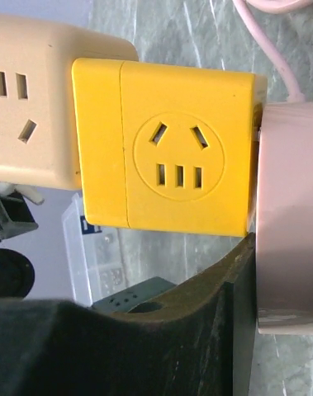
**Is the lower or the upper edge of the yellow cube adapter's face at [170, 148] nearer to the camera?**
Upper

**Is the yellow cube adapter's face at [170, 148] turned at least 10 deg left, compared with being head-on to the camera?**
Yes

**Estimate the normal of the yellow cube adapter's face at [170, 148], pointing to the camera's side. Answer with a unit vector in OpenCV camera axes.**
x=-0.35, y=0.33, z=-0.88

